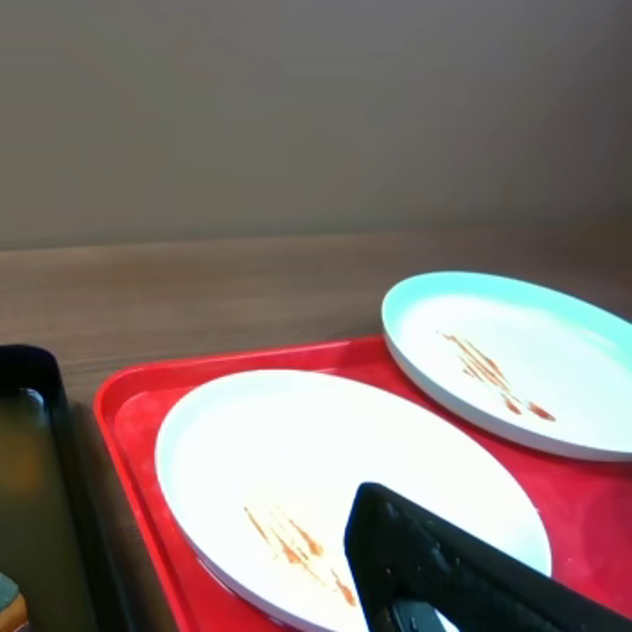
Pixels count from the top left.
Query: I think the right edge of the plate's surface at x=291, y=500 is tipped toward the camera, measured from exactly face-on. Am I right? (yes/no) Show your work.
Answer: Normal (right, down, forward): (0.19, -0.85, -0.49)
Result: no
